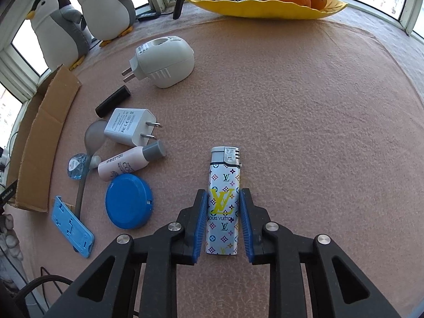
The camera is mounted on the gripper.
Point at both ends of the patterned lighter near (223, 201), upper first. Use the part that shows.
(225, 146) and (221, 255)
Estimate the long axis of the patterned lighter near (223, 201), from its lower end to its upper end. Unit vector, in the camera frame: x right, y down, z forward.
[0.05, -0.96, 0.26]
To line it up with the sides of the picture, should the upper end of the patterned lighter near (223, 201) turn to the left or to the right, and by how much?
turn it to the left by 2°
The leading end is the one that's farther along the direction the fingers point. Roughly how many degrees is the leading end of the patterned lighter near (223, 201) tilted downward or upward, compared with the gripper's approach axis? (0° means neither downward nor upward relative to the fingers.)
upward by 57°
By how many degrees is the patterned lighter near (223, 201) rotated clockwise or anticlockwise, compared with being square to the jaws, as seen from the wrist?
clockwise by 2°
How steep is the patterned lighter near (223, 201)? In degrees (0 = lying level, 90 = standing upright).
4°
